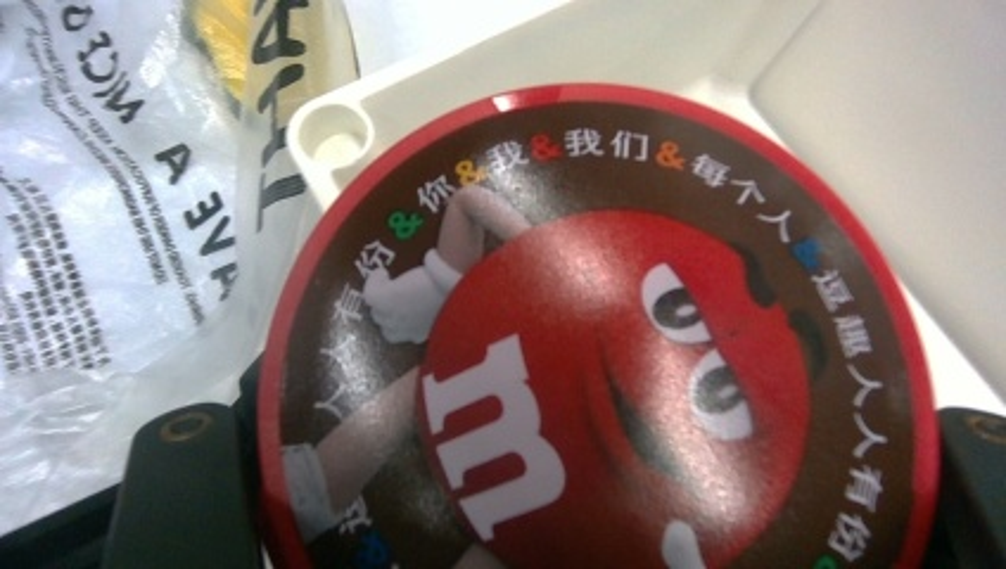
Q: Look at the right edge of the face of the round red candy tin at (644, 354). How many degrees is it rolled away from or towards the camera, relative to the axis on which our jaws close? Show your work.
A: Normal (right, down, forward): (-0.02, -0.21, -0.98)
Line between the fingertips: (1.00, 0.01, 0.01)
Result: Towards by 2 deg.
